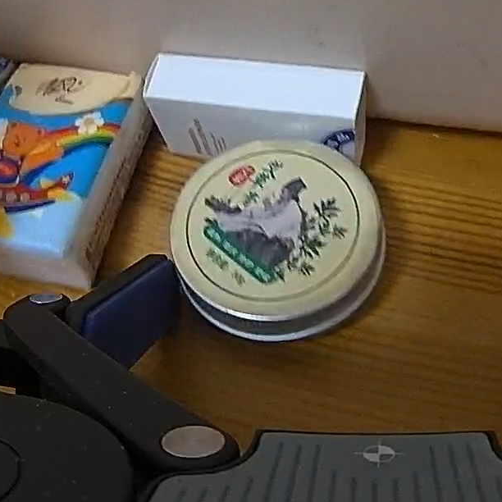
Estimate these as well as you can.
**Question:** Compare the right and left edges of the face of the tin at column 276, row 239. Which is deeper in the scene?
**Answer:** the left edge

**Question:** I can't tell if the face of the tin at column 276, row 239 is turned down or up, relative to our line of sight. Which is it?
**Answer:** up

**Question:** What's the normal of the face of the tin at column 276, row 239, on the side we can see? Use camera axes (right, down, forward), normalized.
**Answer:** x=-0.18, y=-0.46, z=-0.87

